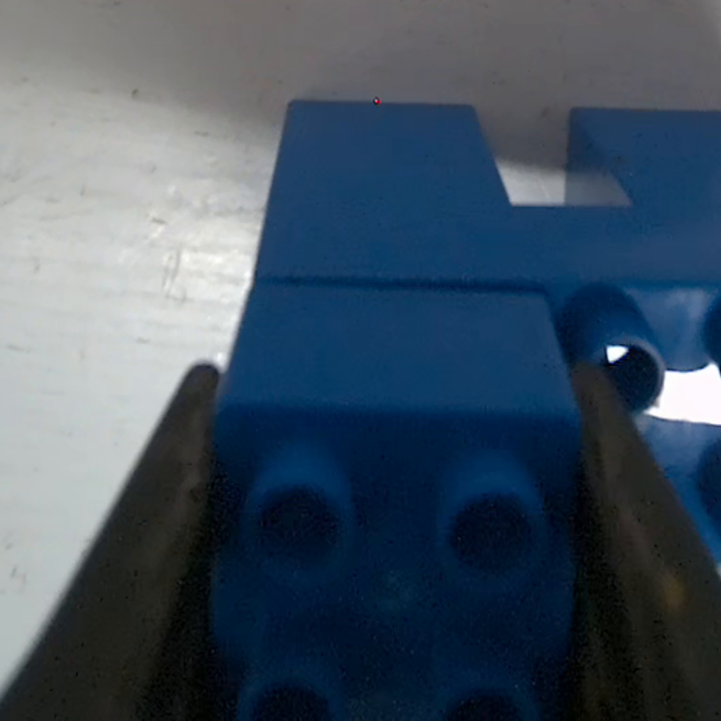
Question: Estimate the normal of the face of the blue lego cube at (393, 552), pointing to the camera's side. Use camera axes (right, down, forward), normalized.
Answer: (0.00, 0.25, -0.97)

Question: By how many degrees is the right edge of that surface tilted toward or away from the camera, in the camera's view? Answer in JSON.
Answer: {"direction": "away", "degrees": 2}

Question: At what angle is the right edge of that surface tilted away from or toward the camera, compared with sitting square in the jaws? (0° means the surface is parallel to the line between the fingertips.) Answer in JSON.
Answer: {"direction": "away", "degrees": 2}

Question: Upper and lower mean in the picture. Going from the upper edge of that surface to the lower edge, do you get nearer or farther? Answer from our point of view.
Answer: Farther.

